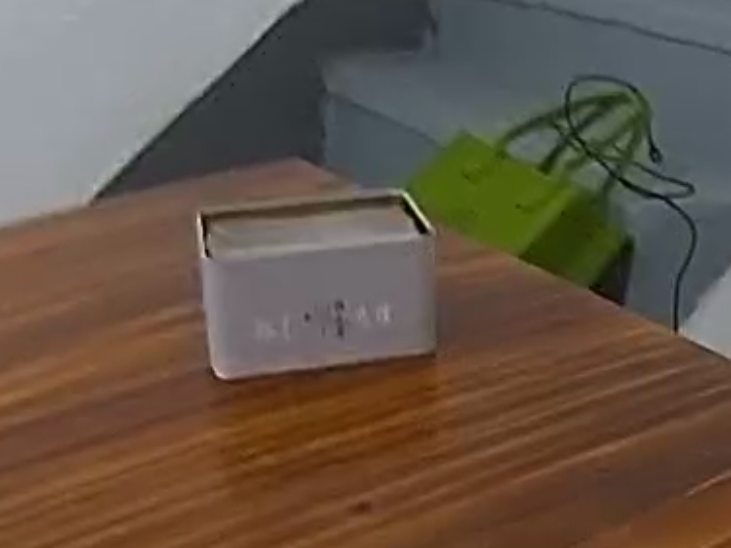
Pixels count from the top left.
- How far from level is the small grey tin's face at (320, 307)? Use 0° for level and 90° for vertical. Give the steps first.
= Normal (right, down, forward): [0.18, 0.28, -0.94]
Up: [-0.03, -0.94, -0.35]
Result: 87 degrees
